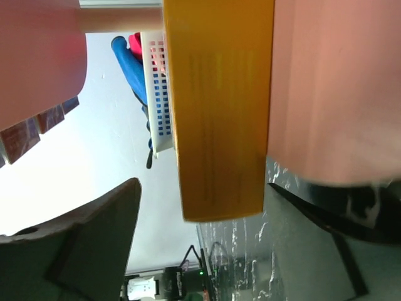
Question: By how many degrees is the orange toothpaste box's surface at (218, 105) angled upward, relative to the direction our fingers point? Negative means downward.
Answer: 32

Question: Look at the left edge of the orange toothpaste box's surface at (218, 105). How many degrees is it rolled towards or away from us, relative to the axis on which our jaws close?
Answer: towards by 4 deg

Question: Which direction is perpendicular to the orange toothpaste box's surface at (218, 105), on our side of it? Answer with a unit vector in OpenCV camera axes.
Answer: (0.05, 0.30, -0.95)

